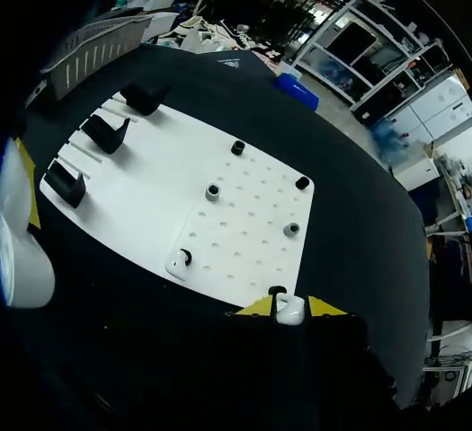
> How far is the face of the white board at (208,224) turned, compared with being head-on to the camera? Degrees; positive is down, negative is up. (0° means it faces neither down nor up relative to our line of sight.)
-18
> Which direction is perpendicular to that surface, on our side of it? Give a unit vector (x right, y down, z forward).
x=0.26, y=-0.35, z=-0.90
